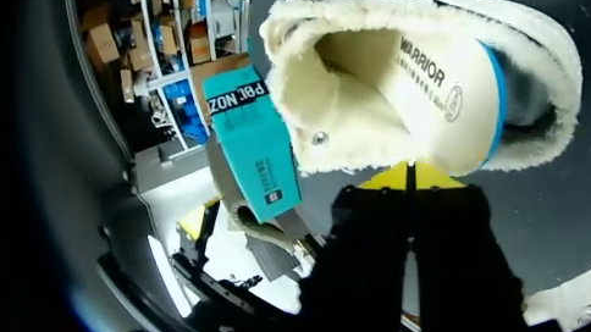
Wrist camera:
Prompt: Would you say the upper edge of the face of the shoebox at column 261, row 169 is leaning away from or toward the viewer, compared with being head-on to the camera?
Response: Toward.

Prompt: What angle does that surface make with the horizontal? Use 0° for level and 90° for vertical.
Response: 89°.

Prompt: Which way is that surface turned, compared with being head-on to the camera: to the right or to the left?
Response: Right.

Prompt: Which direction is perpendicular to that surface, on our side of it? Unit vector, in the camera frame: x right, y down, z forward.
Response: [0.48, 0.68, -0.56]

